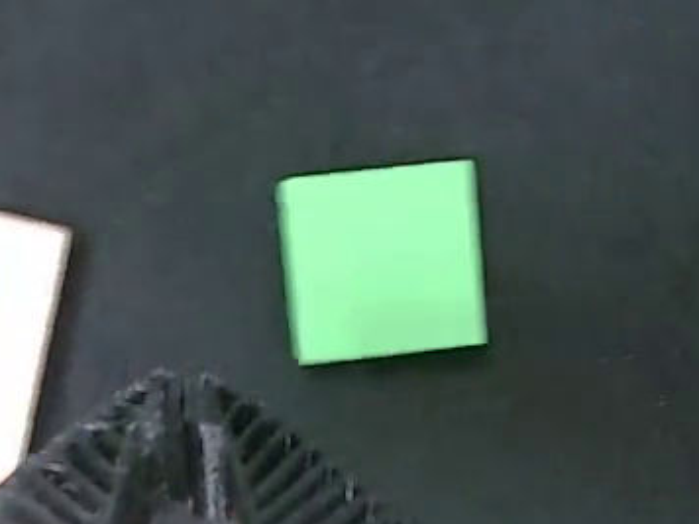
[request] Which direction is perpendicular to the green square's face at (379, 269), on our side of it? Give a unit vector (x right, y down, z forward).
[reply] (0.08, 0.04, -1.00)
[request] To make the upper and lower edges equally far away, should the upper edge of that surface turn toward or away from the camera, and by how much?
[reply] turn it 3° away from the camera
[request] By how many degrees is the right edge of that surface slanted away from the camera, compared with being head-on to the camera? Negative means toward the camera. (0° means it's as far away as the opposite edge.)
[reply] 6
